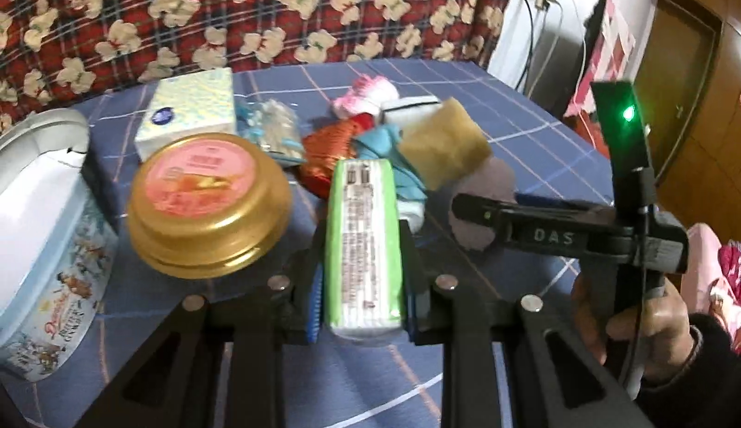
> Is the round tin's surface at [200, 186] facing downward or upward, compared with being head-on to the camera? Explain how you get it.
Normal (right, down, forward): (0.17, -0.66, -0.73)
Result: upward
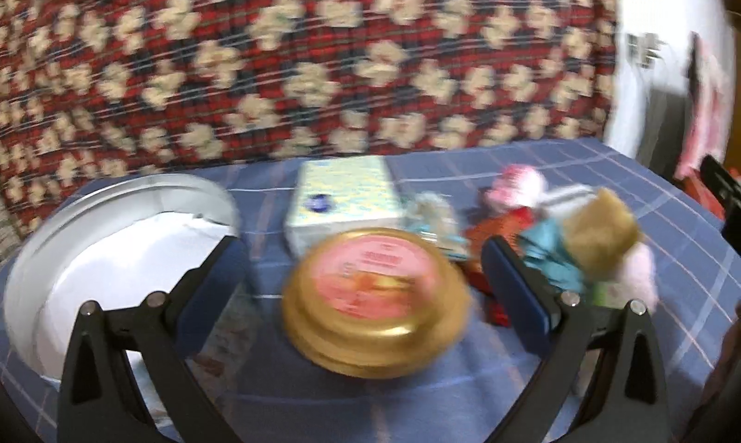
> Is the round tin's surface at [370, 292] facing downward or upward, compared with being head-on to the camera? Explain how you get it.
Normal (right, down, forward): (0.01, -0.82, -0.57)
Result: upward
